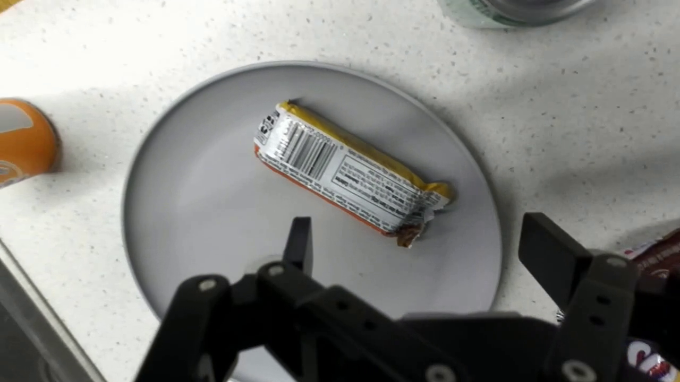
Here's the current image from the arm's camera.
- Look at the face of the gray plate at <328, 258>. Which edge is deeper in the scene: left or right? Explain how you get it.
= Normal (right, down, forward): [-0.13, 0.39, -0.91]
Result: The left edge.
